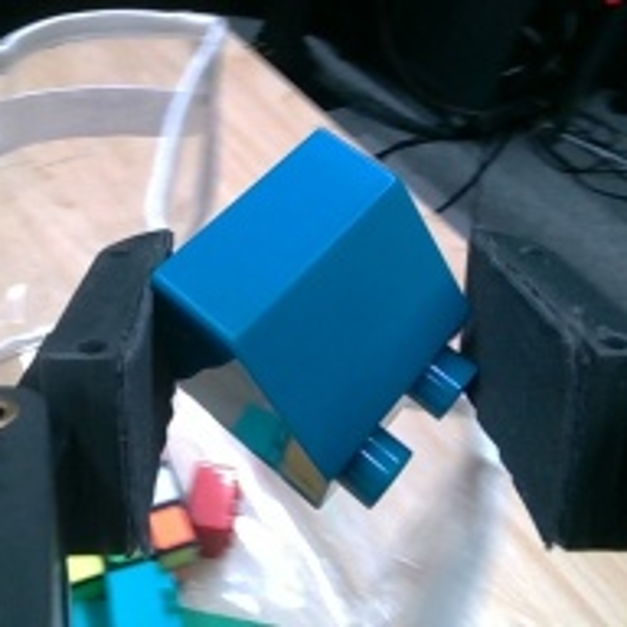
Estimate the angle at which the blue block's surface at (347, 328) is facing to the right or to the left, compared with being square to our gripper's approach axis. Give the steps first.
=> Normal (right, down, forward): (0.58, 0.22, -0.78)
Fingers: (-0.07, -0.41, 0.91)
Result: Right by 31°
